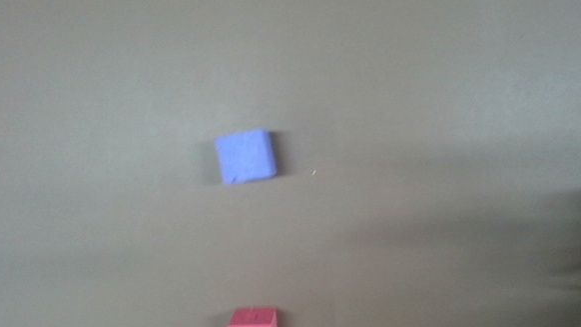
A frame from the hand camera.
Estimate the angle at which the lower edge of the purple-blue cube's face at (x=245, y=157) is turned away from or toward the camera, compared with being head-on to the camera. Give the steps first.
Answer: Normal (right, down, forward): [-0.03, -0.01, -1.00]
Result: toward by 1 degree
